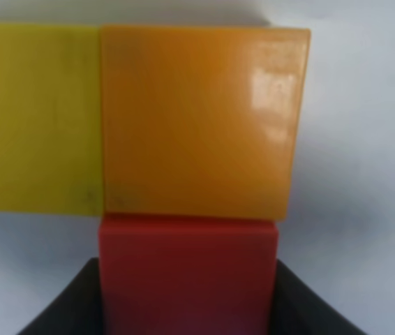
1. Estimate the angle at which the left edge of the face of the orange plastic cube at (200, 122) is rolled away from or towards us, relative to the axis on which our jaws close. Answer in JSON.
{"direction": "away", "degrees": 2}
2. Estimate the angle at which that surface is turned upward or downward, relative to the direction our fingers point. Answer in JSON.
{"direction": "up", "degrees": 5}
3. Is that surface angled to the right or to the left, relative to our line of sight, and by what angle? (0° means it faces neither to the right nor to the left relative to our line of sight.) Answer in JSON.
{"direction": "right", "degrees": 2}
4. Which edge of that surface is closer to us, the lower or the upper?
Upper.
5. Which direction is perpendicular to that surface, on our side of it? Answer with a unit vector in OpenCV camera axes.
(0.03, 0.30, -0.95)
